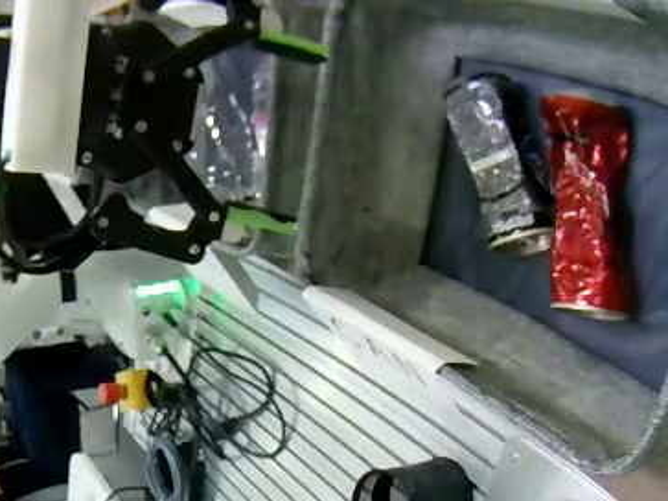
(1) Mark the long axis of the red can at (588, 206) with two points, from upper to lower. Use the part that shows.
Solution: (580, 95) and (587, 317)
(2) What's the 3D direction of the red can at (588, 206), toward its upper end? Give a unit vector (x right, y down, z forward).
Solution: (0.06, -0.99, 0.14)
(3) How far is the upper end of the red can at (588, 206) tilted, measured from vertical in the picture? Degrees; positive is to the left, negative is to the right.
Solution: 2
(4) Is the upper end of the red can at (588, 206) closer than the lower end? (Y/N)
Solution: N
